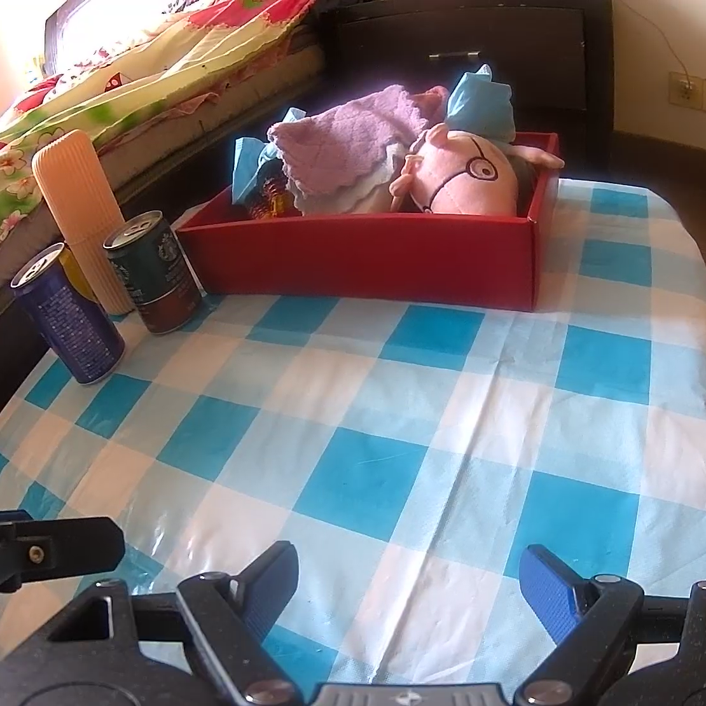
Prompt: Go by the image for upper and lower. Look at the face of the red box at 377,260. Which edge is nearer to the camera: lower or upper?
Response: Upper.

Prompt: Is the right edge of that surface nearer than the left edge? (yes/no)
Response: Yes.

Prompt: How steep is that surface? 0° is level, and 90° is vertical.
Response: 89 degrees.

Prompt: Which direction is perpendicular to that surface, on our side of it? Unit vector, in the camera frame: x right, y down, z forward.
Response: (-0.38, 0.70, -0.61)

